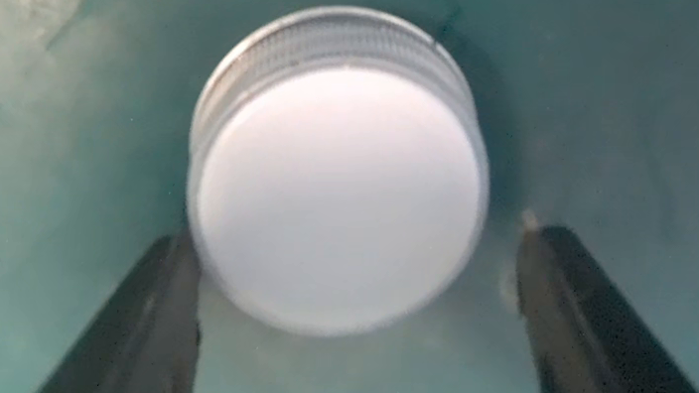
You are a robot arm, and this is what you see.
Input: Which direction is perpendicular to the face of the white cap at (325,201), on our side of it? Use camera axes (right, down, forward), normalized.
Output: [0.06, 0.58, -0.82]
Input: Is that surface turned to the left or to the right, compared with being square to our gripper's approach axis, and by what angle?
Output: 4 degrees to the right
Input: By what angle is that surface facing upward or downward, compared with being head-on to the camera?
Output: 36 degrees downward
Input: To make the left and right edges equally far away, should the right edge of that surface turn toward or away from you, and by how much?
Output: turn it 2 degrees toward me
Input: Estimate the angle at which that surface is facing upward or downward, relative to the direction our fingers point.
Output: 14 degrees upward
